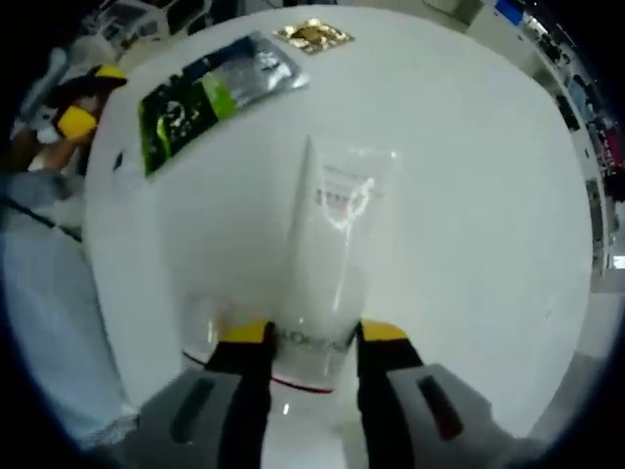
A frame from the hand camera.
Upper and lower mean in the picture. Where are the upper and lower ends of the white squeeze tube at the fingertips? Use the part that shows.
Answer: x=348, y=143 and x=303, y=389
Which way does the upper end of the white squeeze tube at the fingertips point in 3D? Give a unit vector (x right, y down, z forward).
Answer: (0.19, -0.96, 0.23)
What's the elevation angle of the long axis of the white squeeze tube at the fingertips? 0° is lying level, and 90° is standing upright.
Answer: 10°
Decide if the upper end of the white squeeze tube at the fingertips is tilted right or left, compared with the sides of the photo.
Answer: right
